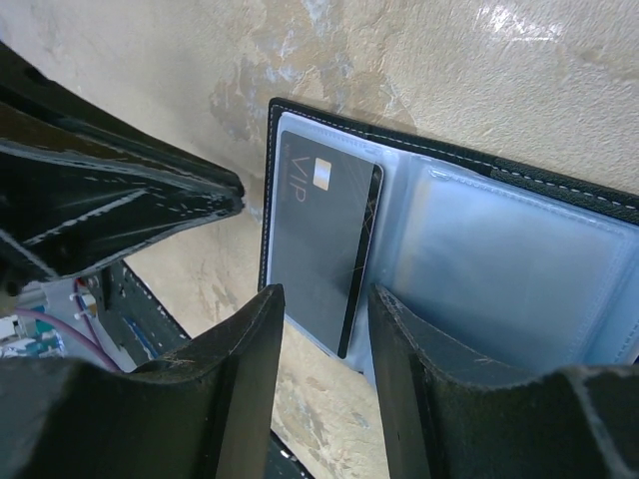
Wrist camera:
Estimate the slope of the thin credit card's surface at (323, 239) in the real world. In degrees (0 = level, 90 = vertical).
1 deg
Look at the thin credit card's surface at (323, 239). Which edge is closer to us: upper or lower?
the upper edge
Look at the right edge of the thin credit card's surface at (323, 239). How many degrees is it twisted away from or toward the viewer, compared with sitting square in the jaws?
toward the viewer by 44 deg
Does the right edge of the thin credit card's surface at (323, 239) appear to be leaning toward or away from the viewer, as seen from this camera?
toward the viewer
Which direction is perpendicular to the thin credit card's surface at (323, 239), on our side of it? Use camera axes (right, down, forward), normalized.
(-0.70, 0.25, -0.67)
